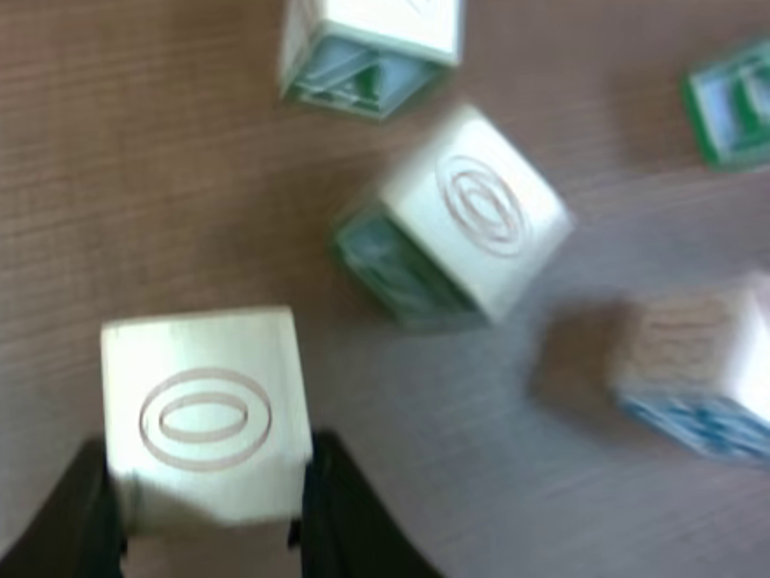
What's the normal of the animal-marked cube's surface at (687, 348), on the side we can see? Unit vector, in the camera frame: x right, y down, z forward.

(-0.78, -0.51, -0.36)

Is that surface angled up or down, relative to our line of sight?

up

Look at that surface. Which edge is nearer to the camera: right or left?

the right edge

